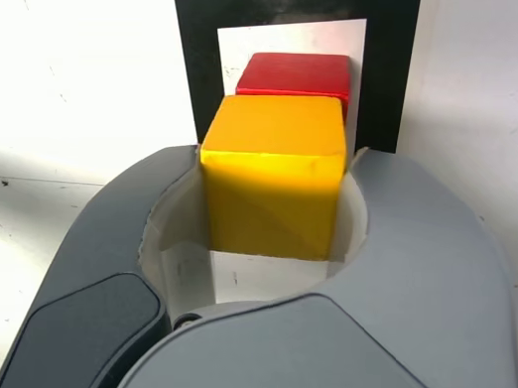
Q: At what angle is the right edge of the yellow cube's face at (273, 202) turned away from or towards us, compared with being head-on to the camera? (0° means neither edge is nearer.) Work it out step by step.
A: Normal (right, down, forward): [-0.14, 0.50, -0.85]
Result: Towards by 7 degrees.
